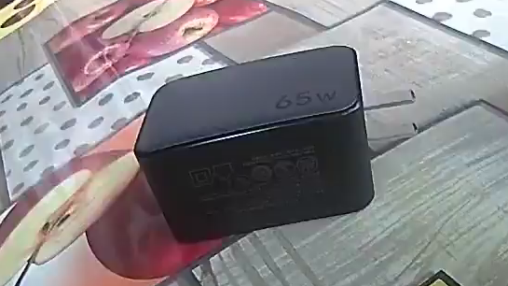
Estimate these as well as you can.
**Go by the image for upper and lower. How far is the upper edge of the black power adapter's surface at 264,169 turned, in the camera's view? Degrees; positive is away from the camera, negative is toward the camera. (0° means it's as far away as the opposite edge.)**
-37

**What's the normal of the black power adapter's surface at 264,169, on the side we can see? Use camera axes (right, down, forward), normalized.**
[-0.04, 0.56, -0.83]

